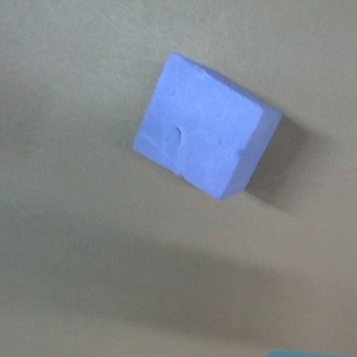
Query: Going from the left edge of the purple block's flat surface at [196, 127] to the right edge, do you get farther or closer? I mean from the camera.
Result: Closer
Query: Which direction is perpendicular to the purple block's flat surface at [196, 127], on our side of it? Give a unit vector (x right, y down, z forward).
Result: (-0.38, 0.09, -0.92)
